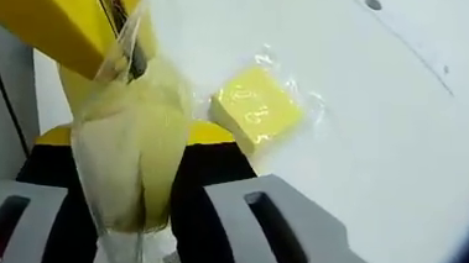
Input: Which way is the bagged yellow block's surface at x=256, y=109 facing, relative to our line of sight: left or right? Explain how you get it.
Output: Normal (right, down, forward): x=0.12, y=-0.41, z=-0.90
Result: Right
